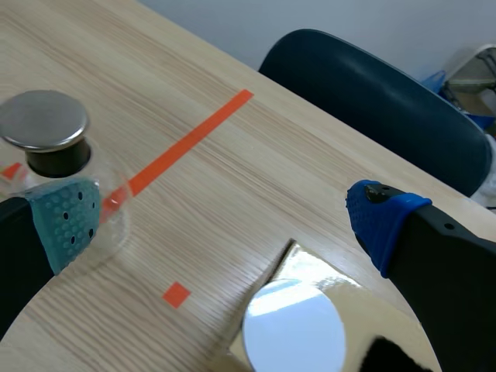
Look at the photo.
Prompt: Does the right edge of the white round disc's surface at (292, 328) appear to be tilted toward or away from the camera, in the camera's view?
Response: away from the camera

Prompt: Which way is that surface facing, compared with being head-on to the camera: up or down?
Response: up

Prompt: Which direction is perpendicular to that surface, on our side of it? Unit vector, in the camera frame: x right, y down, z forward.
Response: [0.20, -0.56, -0.80]

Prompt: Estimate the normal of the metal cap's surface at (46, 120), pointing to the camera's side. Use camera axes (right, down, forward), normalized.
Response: [0.24, -0.54, -0.80]

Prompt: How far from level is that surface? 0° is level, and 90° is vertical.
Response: 2°

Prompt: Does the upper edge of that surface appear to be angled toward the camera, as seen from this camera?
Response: no

